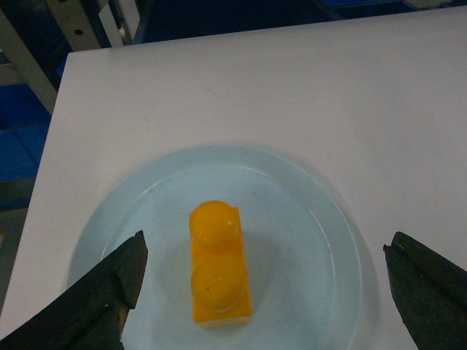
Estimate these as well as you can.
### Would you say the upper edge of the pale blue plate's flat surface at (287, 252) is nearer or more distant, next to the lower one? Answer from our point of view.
More distant

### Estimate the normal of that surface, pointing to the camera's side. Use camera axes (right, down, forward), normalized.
(-0.04, -0.56, -0.82)

